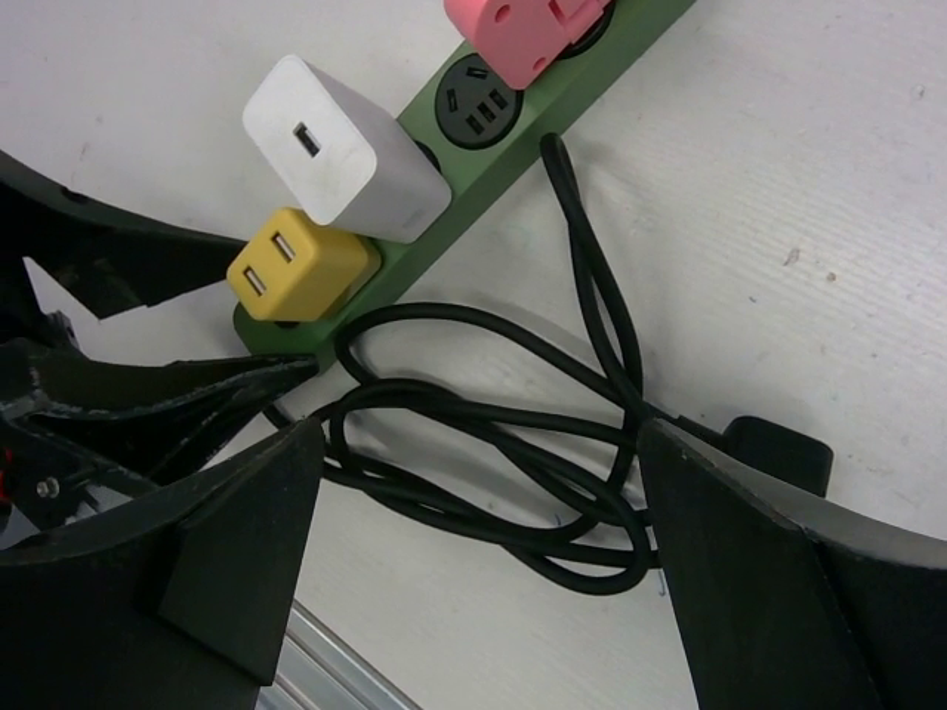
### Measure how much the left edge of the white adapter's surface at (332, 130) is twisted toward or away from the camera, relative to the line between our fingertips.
22° away

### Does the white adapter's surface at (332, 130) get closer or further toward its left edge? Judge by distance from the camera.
Further

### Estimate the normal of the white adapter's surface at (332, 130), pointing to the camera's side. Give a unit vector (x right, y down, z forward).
[-0.40, 0.07, -0.92]

